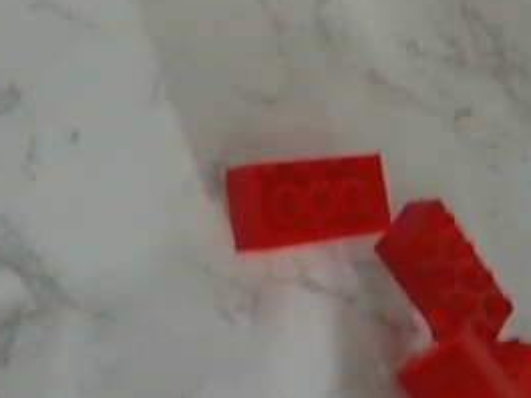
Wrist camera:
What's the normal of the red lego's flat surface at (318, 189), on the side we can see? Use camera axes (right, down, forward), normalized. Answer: (0.56, -0.07, -0.82)
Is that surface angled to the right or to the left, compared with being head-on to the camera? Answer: right
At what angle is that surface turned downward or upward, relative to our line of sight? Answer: up by 6 degrees
